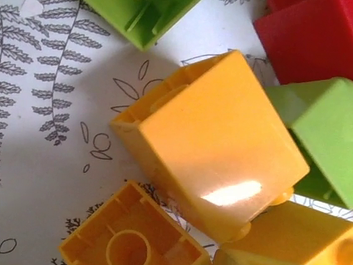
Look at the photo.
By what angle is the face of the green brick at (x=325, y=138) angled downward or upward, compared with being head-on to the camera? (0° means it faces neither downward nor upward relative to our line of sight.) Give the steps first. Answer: Normal (right, down, forward): x=0.41, y=0.05, z=-0.91
Result: downward by 6°
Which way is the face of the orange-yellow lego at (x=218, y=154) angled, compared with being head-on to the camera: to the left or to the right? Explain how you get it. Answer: Normal (right, down, forward): x=0.41, y=0.07, z=-0.91
Result: to the right
